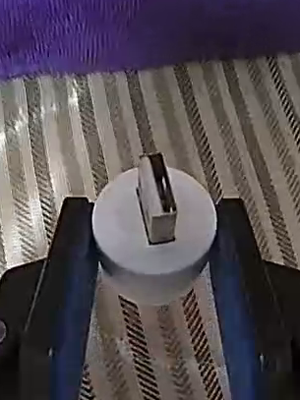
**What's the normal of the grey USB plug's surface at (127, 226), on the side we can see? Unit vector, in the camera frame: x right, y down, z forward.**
x=0.09, y=-0.39, z=-0.92

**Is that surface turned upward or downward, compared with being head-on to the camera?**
Up

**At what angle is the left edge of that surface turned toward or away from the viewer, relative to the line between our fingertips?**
Toward by 4°

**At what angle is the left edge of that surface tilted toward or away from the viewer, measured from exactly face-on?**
Toward by 4°

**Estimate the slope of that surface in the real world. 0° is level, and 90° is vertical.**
6°

